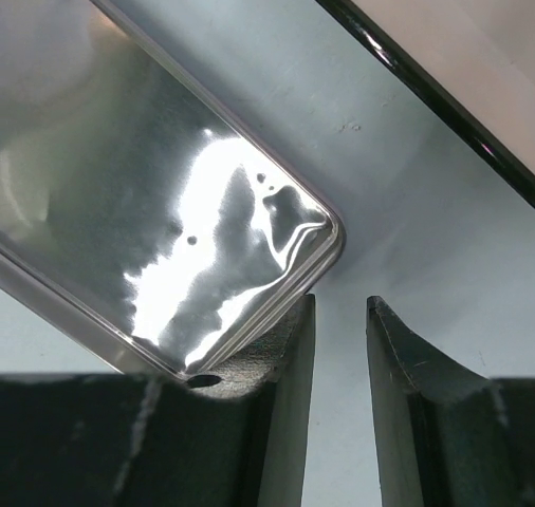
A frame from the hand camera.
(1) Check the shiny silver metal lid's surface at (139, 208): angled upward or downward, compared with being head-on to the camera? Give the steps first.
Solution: Normal (right, down, forward): [-0.29, 0.39, -0.87]
Result: Downward
